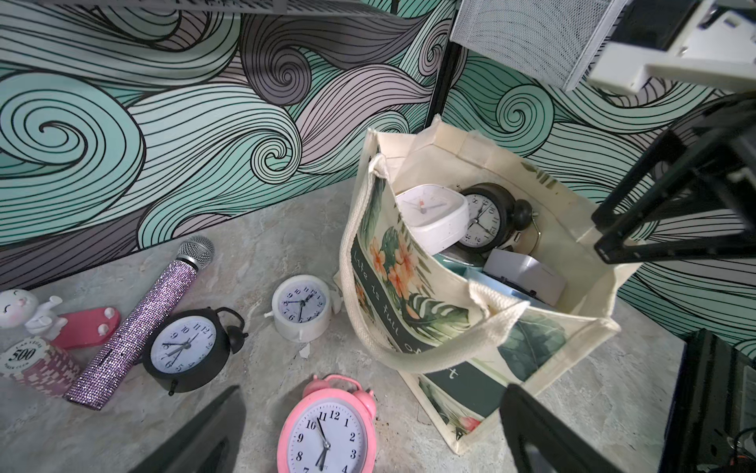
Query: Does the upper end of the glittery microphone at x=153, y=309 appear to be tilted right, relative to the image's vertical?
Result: Yes
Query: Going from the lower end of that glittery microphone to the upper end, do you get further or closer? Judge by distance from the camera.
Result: Further
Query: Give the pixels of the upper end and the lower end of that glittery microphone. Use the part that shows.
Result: x=208, y=239 and x=79, y=405
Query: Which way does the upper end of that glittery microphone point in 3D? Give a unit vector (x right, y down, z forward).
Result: x=0.17, y=-0.71, z=0.69
